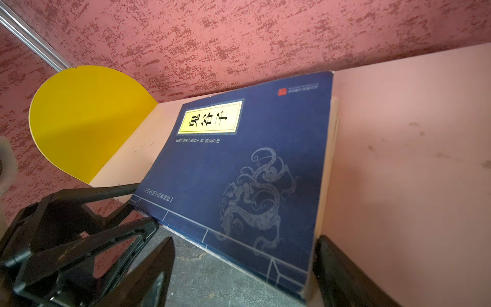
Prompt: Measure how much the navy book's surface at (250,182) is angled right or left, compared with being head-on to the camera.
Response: left by 30 deg

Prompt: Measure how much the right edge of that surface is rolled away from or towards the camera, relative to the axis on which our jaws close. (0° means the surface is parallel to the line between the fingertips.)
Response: towards the camera by 30 deg

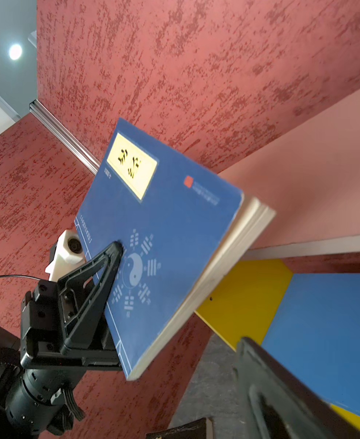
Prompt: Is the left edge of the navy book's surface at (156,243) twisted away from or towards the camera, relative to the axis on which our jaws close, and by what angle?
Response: away from the camera by 59 deg

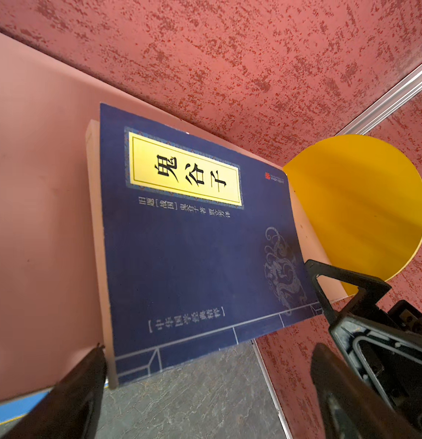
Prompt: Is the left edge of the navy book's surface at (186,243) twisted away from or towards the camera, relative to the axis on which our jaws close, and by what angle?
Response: towards the camera by 40 deg

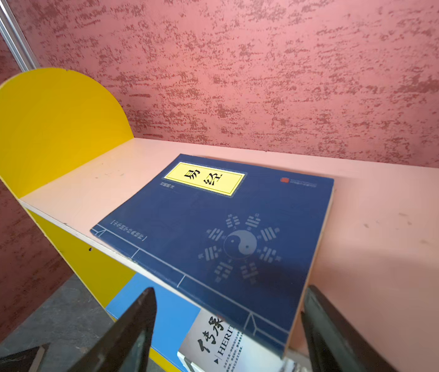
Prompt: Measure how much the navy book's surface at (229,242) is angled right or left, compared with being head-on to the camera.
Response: left by 13 deg

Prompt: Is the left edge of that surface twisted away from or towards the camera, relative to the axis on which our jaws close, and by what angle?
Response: away from the camera by 11 deg

